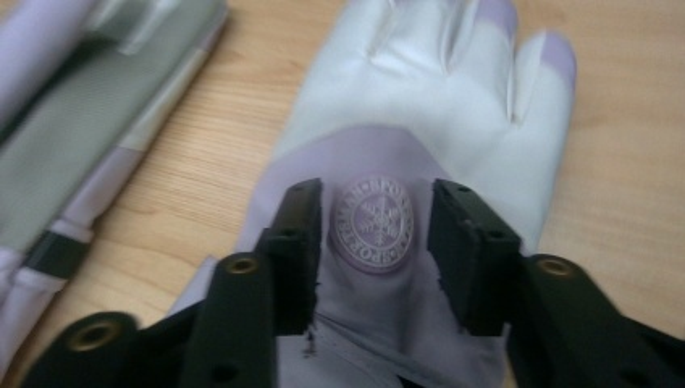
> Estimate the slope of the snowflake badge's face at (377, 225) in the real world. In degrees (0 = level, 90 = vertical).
11°
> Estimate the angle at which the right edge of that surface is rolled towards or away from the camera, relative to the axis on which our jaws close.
6° towards
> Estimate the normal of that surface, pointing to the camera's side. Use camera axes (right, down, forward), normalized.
[-0.10, -0.21, -0.97]
